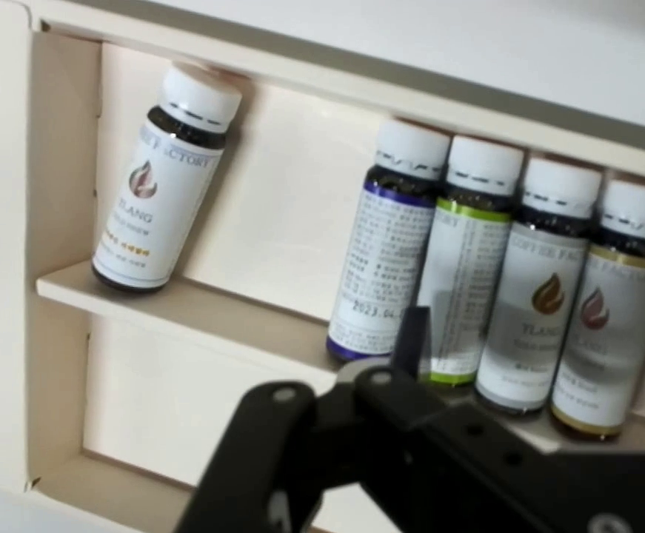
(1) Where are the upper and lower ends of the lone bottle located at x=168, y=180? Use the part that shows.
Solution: x=213, y=74 and x=123, y=289
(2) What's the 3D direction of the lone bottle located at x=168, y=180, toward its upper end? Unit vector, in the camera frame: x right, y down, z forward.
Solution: (0.41, -0.86, -0.31)
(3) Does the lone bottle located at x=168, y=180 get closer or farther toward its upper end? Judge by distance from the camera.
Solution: Closer
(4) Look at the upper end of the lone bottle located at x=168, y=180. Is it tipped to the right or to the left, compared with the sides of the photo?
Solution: Right
